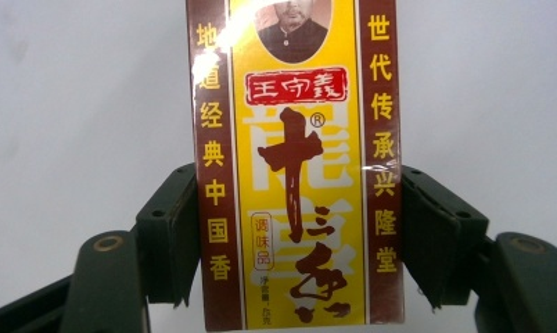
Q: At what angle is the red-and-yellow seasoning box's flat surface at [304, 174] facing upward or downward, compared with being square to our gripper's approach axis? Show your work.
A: Normal (right, down, forward): x=0.04, y=0.04, z=-1.00
Fingers: x=-0.05, y=-0.30, z=0.95
Result: 15° upward.
